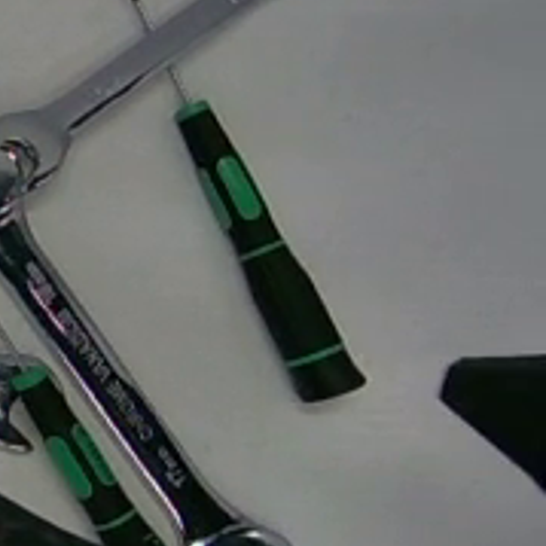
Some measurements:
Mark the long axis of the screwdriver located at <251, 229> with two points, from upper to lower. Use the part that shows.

<170, 68> and <336, 397>

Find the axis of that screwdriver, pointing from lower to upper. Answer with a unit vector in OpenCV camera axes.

(-0.41, -0.91, -0.01)

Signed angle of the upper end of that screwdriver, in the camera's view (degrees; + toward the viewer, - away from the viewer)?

-2

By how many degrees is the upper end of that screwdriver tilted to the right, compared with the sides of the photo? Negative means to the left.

-27

